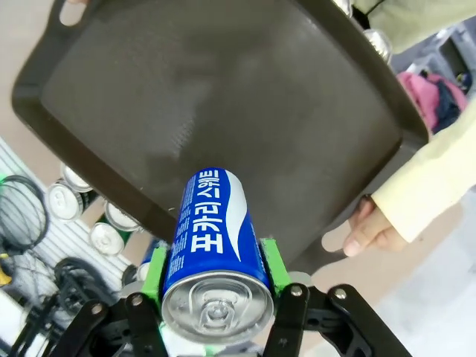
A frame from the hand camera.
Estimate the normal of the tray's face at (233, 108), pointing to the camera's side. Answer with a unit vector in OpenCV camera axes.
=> [0.08, 0.34, -0.94]
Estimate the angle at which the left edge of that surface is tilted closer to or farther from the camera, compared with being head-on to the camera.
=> Closer by 4 degrees
